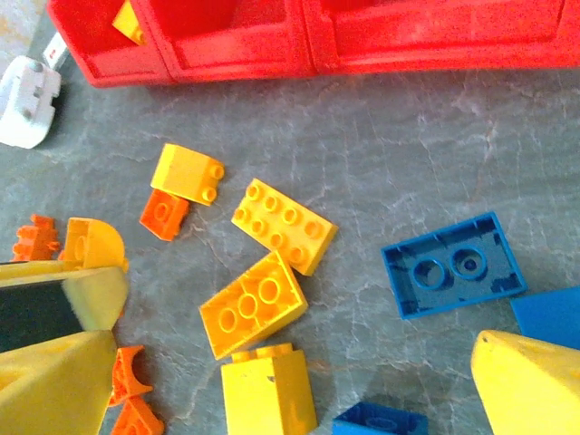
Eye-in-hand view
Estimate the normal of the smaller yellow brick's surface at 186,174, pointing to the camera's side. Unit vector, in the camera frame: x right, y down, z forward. [0.25, 0.04, -0.97]
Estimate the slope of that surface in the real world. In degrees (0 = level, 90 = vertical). 48 deg.
